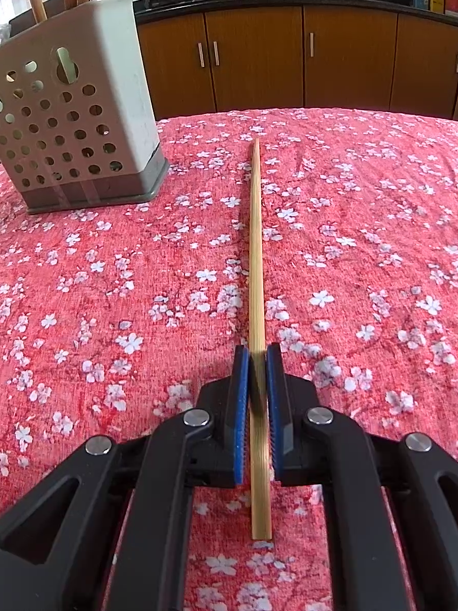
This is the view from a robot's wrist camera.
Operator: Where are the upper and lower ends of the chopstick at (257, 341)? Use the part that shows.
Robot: (254, 137) and (260, 540)
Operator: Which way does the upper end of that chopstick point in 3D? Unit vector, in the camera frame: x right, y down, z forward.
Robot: x=0.04, y=-0.82, z=0.57
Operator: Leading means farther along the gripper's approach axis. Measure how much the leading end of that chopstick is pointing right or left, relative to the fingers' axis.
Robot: left by 1°
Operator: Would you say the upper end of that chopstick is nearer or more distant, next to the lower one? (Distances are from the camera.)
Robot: more distant
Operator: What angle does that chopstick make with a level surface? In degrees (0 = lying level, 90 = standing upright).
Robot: 0°
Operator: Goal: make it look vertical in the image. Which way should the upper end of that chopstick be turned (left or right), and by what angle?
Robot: turn it right by 1°
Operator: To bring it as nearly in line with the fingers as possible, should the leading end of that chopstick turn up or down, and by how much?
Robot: turn it down by 35°
